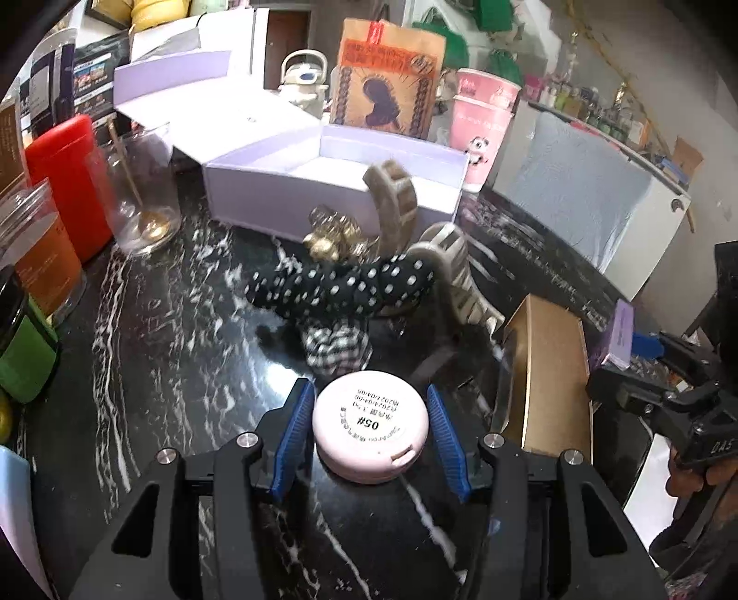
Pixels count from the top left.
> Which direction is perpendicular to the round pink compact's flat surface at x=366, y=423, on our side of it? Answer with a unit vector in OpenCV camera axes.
(0.06, -0.68, -0.73)
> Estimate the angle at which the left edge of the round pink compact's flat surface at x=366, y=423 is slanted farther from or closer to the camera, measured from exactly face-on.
3 degrees closer to the camera.
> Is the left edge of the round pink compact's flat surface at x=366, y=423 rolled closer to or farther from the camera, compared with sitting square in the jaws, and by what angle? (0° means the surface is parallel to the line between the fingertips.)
2 degrees closer to the camera.
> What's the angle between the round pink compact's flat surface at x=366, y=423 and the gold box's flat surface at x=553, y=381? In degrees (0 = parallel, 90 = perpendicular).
4 degrees.
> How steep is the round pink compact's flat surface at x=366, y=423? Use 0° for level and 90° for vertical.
4 degrees.
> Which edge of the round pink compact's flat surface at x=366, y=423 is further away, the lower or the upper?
The upper edge.
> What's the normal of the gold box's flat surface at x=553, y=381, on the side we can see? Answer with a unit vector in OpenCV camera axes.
(0.12, -0.70, -0.71)
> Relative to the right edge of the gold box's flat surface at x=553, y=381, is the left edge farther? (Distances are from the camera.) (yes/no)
No.
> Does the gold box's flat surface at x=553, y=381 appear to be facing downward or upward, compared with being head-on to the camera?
Upward.
